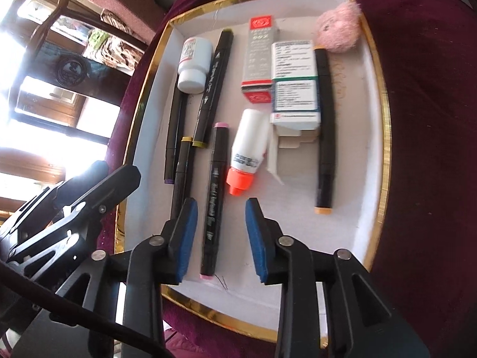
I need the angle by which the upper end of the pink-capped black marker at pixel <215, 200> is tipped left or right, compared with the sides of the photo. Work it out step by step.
Ends: upper <223, 123>; lower <207, 276>
Result: 6° right
